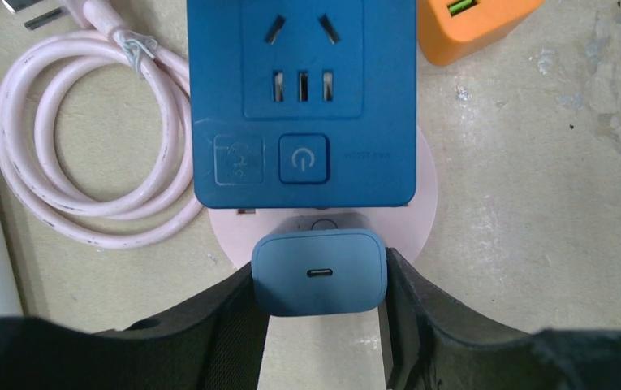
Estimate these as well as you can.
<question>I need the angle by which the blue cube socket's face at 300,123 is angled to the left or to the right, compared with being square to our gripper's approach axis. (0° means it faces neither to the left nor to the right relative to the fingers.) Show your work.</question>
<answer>Normal (right, down, forward): x=-0.09, y=0.07, z=-0.99
Fingers: x=0.07, y=-0.74, z=0.67
Result: right by 1 degree</answer>
